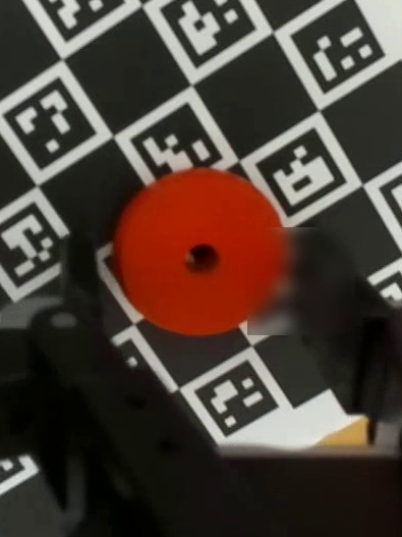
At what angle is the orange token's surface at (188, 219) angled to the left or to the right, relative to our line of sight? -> to the right by 9°
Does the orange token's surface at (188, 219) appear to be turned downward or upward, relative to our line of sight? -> downward
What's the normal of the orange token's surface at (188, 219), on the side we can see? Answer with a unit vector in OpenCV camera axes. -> [0.16, 0.33, -0.93]
